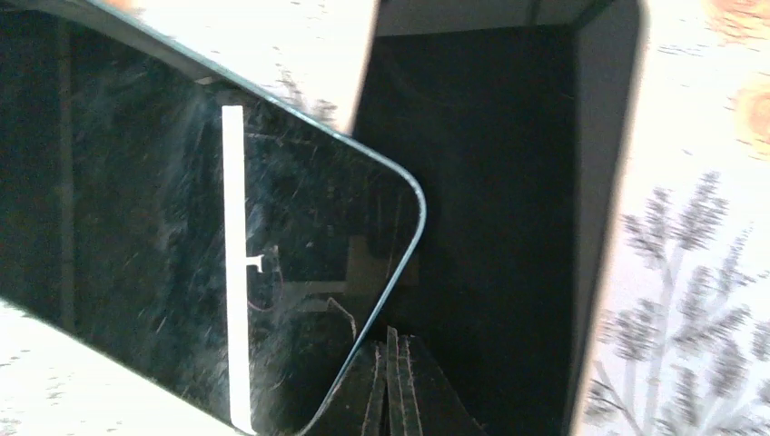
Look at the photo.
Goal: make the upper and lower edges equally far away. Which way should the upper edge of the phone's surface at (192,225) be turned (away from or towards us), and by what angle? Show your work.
Normal (right, down, forward): (0.06, 0.01, -1.00)
Result: turn it away from us by 2°
